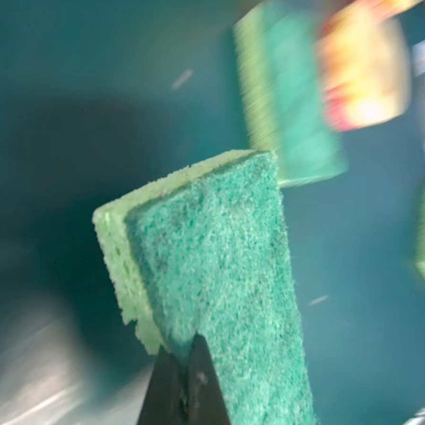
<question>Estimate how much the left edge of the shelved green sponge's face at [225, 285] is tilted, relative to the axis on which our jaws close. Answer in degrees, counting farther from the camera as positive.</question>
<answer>-42</answer>
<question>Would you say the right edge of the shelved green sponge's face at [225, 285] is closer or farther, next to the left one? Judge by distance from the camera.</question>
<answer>Farther</answer>
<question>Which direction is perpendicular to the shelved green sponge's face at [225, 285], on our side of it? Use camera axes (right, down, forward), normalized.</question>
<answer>[0.75, 0.02, -0.67]</answer>
